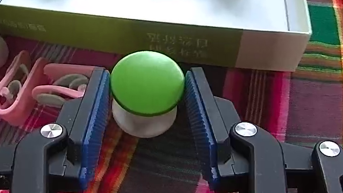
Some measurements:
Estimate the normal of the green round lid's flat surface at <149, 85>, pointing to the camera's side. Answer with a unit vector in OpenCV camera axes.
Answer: [0.00, -0.30, -0.95]
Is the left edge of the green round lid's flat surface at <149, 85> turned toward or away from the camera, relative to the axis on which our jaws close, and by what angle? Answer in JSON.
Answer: {"direction": "away", "degrees": 5}
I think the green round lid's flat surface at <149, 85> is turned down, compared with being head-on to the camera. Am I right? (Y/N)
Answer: N
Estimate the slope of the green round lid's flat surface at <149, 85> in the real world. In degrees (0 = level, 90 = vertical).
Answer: 10 degrees
